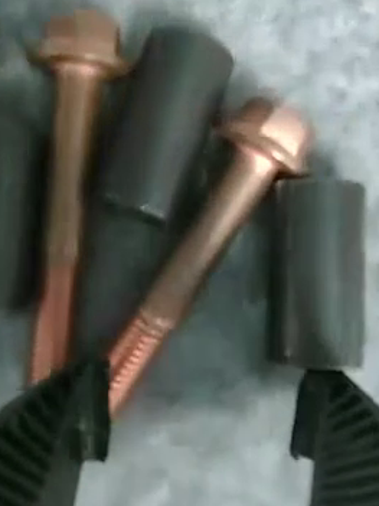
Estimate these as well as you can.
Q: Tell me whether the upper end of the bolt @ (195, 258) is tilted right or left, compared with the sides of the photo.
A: right
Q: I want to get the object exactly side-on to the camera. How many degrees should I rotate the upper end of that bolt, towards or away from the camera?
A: turn it away from the camera by 3 deg
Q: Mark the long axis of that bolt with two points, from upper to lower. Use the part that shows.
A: (291, 108) and (100, 406)
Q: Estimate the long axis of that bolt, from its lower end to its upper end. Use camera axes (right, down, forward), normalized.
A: x=0.54, y=-0.84, z=-0.04
